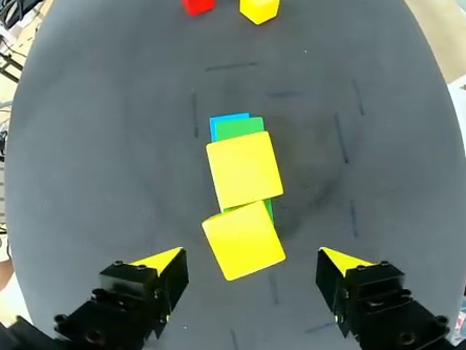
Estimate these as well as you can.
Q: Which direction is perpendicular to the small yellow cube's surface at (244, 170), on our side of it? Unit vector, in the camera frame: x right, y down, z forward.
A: [-0.04, -0.08, -1.00]
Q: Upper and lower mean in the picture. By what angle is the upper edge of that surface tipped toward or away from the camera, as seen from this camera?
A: Away from the camera by 6 deg.
